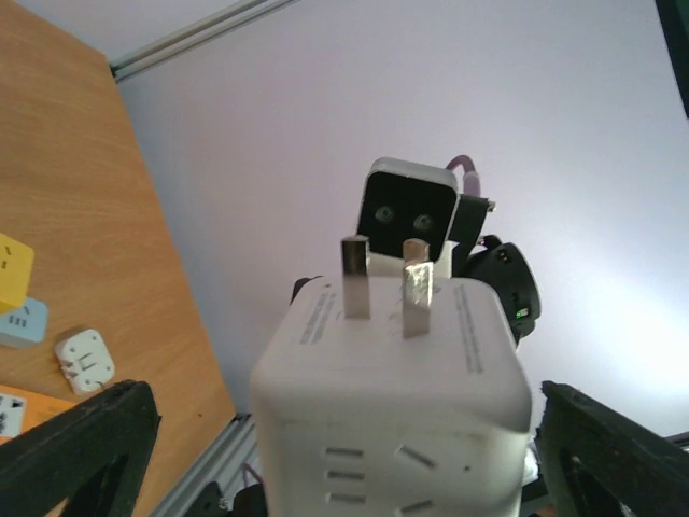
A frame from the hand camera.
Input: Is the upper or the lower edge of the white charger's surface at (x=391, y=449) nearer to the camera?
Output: Upper.
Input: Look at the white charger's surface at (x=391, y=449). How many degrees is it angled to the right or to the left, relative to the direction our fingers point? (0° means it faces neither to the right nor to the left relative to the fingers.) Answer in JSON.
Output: {"direction": "left", "degrees": 9}
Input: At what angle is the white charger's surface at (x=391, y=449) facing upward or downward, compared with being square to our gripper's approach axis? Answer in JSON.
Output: {"direction": "up", "degrees": 5}
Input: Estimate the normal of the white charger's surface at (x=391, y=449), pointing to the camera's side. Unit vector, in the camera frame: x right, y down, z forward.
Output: x=-0.16, y=0.36, z=-0.92
